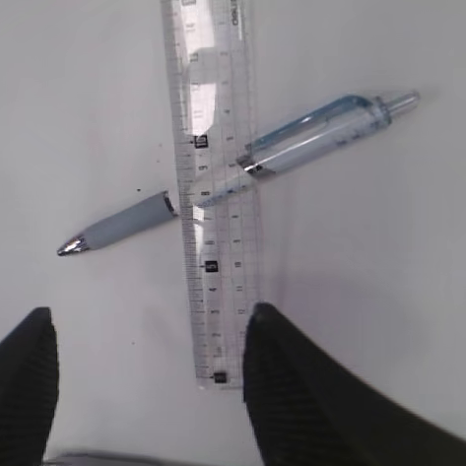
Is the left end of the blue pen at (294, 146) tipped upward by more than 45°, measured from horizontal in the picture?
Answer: No
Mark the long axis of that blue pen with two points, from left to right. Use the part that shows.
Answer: (190, 197) and (415, 87)
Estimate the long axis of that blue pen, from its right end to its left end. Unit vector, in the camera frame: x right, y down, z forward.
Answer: [-0.89, 0.41, 0.17]
